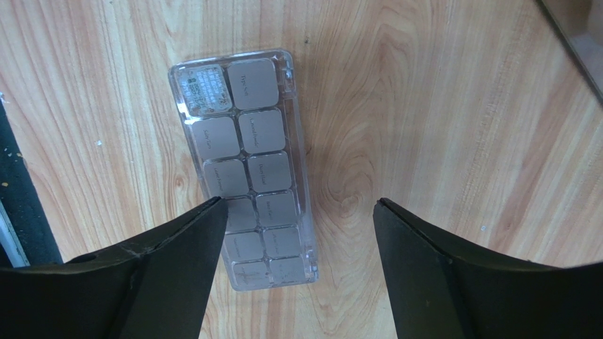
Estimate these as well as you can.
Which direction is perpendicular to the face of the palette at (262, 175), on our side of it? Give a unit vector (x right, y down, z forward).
(0.06, 0.45, -0.89)
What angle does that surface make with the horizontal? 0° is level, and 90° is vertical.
0°
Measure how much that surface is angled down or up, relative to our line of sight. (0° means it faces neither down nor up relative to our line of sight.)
28° down
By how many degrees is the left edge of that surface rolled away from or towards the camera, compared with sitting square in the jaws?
3° towards the camera
